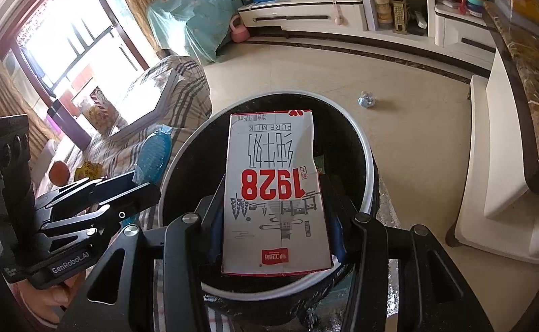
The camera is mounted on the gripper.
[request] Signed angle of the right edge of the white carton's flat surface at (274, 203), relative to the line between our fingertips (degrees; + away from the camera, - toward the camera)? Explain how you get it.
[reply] Normal (right, down, forward): (-0.06, -0.37, -0.93)
Line between the fingertips: (1.00, 0.00, -0.02)
Result: -3
